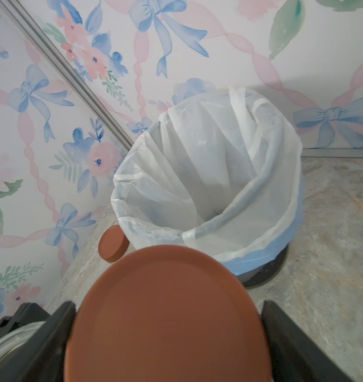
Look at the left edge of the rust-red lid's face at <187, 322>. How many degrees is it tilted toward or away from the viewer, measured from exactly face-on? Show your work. Normal (right, down, forward): x=0.07, y=-0.55, z=-0.83
Result: Toward the viewer by 6 degrees.
